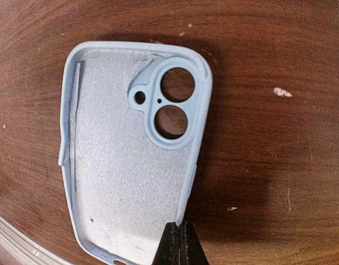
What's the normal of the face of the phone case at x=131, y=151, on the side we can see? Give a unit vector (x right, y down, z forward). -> x=-0.23, y=0.21, z=-0.95
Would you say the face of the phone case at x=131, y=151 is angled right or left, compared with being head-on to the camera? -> left
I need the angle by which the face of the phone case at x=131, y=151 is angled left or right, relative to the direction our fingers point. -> left by 10°
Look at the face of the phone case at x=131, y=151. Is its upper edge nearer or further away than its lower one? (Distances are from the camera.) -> nearer
